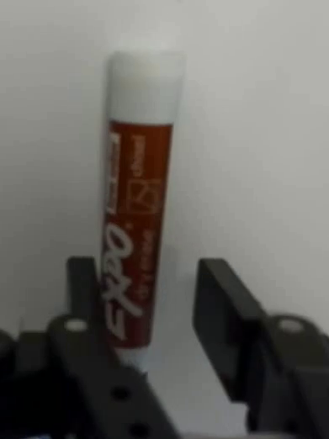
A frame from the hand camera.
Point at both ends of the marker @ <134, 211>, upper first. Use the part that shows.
<143, 51> and <125, 367>

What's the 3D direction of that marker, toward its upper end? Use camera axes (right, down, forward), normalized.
(0.07, -0.94, -0.35)

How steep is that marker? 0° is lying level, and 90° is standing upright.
5°

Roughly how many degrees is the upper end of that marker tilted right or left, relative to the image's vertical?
3° right

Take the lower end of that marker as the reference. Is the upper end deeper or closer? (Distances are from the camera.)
closer

